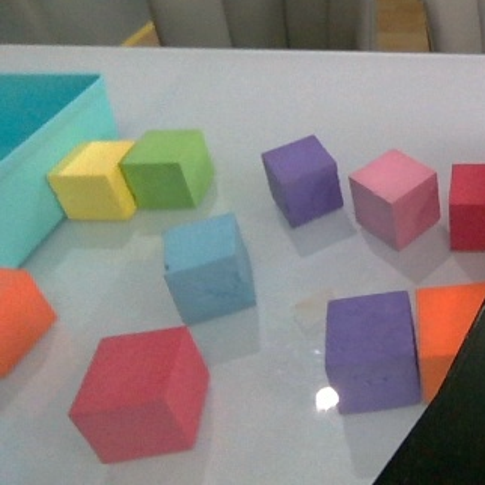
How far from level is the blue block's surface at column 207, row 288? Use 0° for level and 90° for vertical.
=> 89°
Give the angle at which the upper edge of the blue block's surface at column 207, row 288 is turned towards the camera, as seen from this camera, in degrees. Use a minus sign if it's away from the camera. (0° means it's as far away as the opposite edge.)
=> 44
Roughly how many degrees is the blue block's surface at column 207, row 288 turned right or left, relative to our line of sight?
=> 9° right
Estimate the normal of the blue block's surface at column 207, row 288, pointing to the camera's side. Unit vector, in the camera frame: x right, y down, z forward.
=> [0.14, 0.64, -0.76]
